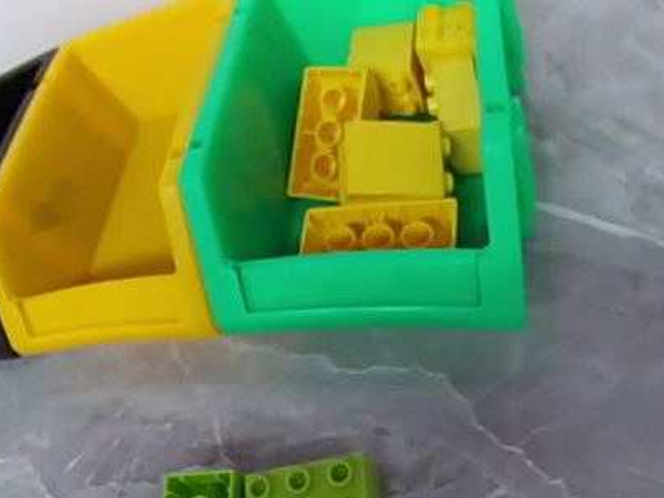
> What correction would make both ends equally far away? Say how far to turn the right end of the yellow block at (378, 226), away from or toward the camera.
turn it 16 degrees away from the camera
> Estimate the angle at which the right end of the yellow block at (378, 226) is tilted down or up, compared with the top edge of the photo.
2 degrees up
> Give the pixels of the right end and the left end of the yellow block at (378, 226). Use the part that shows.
(458, 224) and (298, 231)
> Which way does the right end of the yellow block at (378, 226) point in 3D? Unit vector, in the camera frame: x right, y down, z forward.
[0.94, -0.05, -0.33]
